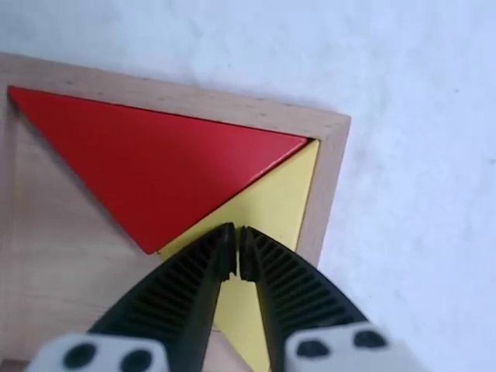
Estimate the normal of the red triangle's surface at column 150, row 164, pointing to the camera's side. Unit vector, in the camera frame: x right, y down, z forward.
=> (0.11, 0.20, -0.97)
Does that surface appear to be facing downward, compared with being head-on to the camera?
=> Yes
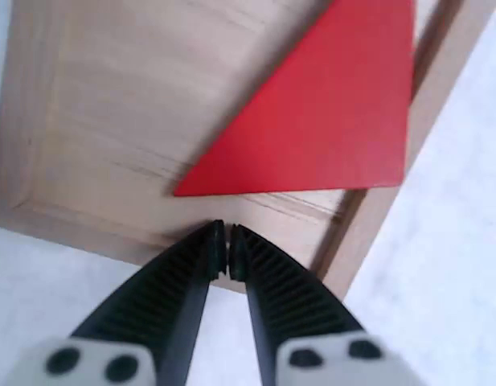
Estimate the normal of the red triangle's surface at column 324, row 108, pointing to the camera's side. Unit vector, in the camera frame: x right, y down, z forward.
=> (0.04, 0.26, -0.96)
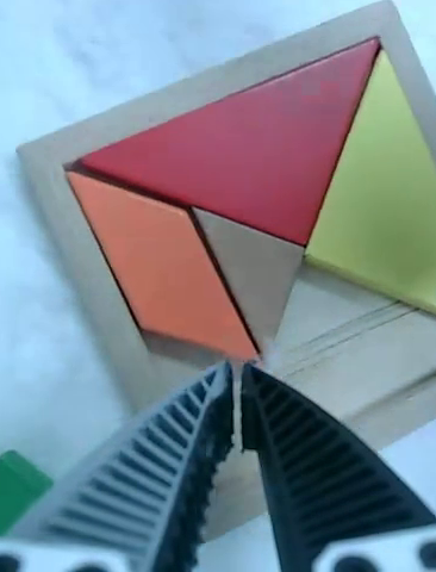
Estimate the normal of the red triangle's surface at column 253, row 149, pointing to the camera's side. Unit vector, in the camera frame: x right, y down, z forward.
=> (0.01, -0.10, -1.00)
